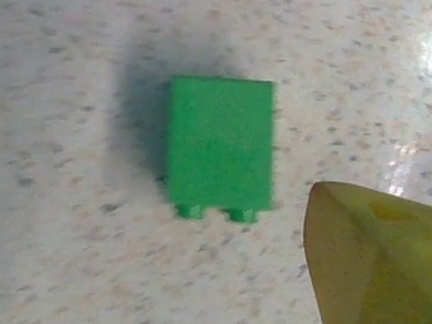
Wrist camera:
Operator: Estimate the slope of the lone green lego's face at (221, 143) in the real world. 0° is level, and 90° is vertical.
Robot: 5°
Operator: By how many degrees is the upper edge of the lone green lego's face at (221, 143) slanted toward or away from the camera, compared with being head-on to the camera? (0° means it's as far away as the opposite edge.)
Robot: 2° toward
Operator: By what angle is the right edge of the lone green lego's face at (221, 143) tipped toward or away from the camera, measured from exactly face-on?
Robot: 2° away
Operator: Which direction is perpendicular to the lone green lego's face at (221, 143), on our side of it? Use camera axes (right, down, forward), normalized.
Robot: [0.03, 0.06, -1.00]
